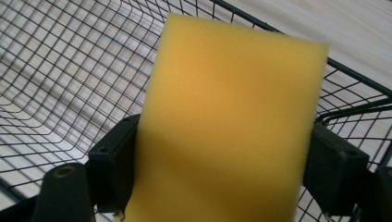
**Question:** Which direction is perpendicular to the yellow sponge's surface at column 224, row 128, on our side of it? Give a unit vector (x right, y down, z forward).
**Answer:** x=-0.07, y=0.02, z=-1.00

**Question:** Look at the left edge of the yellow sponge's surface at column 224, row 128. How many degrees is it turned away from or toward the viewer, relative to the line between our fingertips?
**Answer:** away from the viewer by 5 deg

